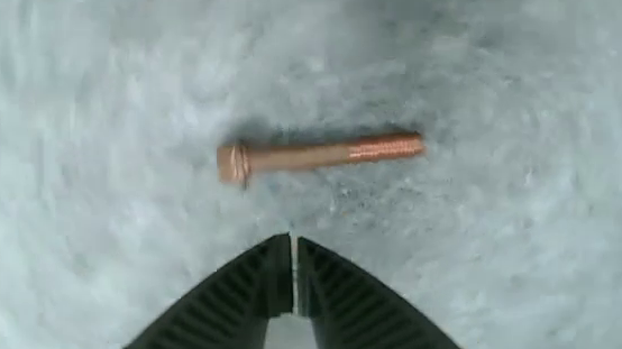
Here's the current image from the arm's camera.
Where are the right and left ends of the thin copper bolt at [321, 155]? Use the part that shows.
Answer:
[424, 142] and [218, 167]
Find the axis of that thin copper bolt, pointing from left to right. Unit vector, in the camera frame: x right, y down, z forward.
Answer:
[0.99, -0.12, -0.05]
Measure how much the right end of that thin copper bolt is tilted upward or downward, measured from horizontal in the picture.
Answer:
7° up
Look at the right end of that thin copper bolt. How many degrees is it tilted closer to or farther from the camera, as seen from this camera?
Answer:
2° closer
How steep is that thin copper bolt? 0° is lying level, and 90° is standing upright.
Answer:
0°
